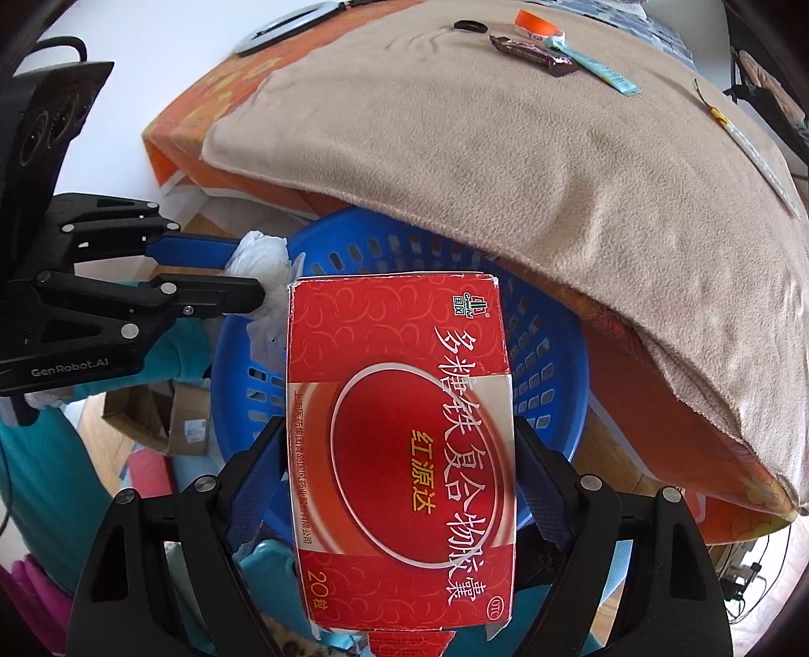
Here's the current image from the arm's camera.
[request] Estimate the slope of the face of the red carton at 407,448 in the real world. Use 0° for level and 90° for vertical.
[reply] 10°
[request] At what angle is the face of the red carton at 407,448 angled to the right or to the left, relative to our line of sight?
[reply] 1° to the right
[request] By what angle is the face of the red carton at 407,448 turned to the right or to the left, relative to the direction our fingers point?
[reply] 2° to the left
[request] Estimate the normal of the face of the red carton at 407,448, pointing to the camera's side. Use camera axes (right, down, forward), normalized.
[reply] [0.00, -0.31, -0.95]
